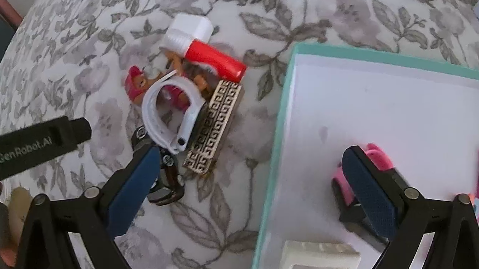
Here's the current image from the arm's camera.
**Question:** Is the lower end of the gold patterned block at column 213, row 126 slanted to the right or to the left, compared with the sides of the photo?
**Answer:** left

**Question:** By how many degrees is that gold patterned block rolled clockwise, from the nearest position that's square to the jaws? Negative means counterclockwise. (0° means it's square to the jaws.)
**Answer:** 25

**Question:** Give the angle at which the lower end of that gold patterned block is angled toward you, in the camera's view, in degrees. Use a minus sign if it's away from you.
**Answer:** 7

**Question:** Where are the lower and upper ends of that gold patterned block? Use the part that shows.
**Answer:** column 194, row 172 and column 232, row 80

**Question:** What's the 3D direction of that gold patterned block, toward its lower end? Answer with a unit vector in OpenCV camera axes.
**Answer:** (-0.35, 0.93, -0.13)

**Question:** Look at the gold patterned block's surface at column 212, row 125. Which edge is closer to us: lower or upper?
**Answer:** lower

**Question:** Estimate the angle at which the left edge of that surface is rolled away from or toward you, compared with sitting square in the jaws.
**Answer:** 5 deg away

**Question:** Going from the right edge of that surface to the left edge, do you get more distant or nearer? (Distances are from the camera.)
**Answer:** more distant

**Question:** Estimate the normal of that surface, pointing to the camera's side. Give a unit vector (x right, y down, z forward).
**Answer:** (-0.13, -0.18, -0.97)

